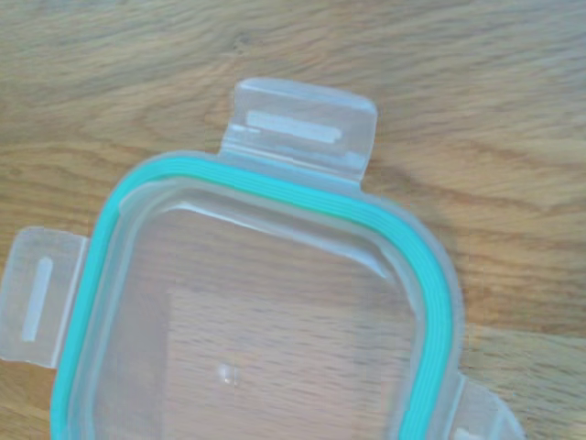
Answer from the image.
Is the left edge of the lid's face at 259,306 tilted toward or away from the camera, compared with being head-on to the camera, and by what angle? away by 28°
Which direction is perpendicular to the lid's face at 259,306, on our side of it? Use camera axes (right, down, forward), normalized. (-0.42, -0.05, -0.91)
